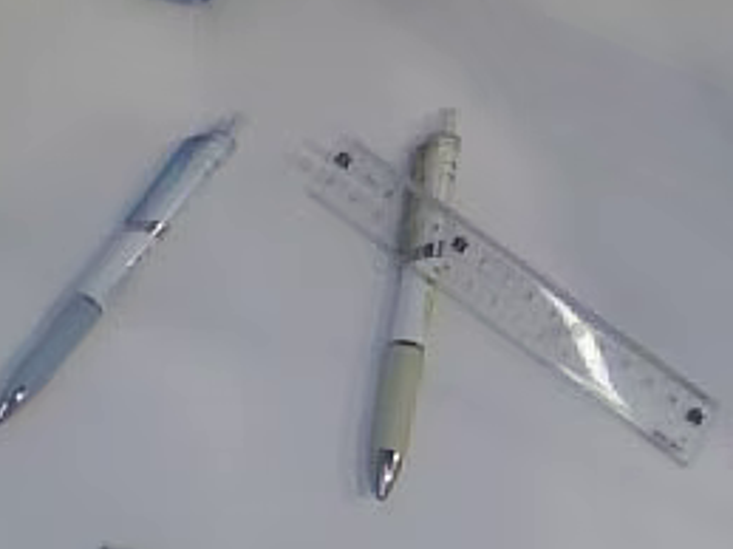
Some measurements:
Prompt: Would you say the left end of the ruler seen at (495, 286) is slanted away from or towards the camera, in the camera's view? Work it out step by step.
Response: Ends: left (306, 148); right (706, 442)
Axis, right to left (right, down, forward): x=-0.77, y=-0.62, z=-0.15
Result: towards

